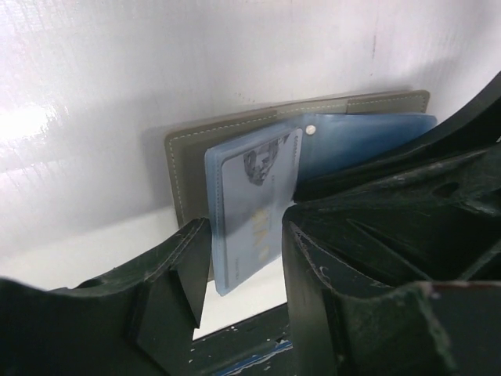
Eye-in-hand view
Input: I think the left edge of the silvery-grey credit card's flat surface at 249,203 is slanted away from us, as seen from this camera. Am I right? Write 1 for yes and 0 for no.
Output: 0
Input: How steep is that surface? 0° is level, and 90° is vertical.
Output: 21 degrees
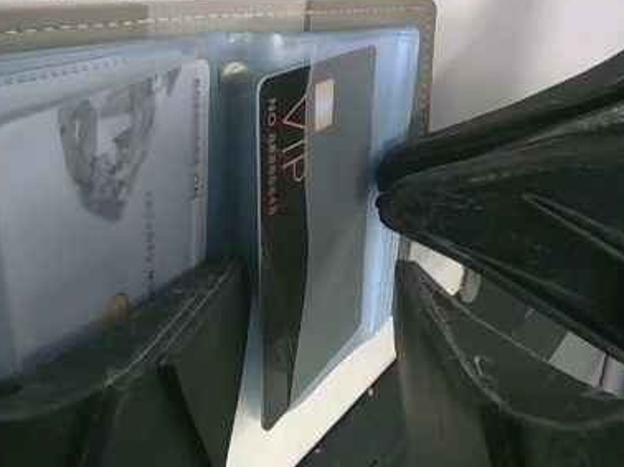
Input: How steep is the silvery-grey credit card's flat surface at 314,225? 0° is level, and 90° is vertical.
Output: 9 degrees
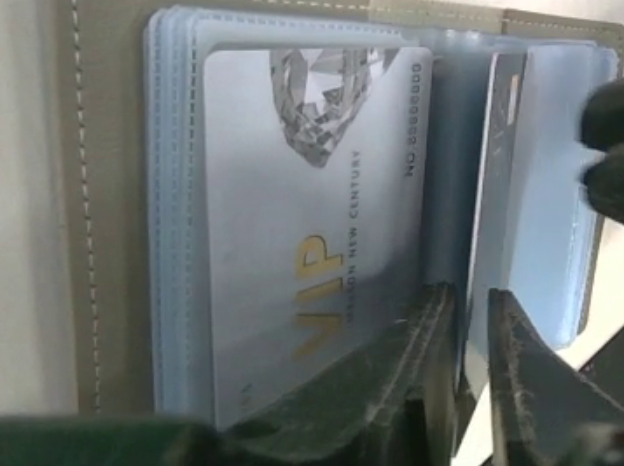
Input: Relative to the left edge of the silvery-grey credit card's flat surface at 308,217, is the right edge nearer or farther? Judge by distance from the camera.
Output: farther
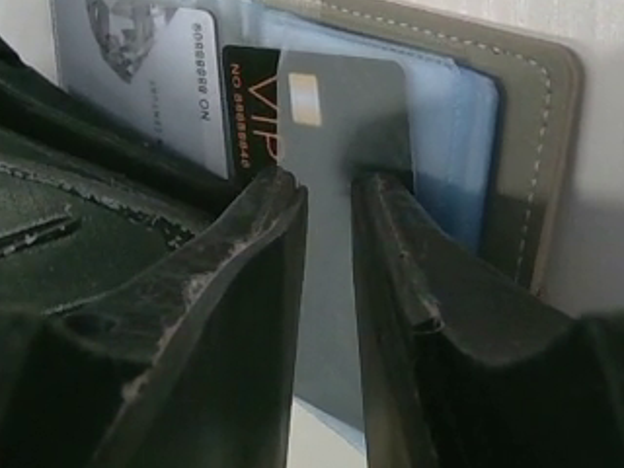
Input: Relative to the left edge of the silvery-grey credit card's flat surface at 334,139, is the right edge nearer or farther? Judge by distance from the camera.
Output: nearer
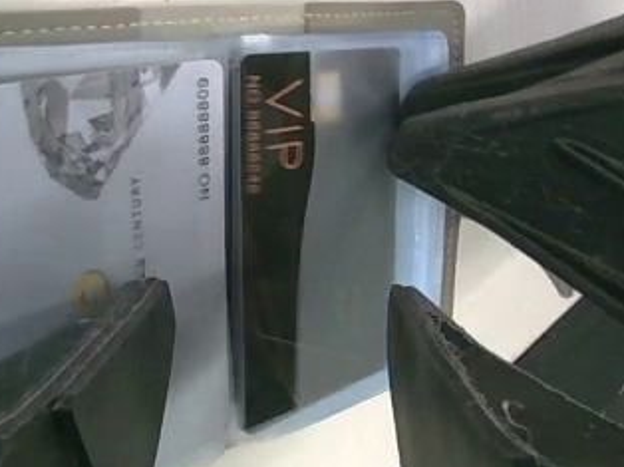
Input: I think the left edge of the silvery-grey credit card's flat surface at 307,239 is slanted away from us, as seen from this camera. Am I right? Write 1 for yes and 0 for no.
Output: 0
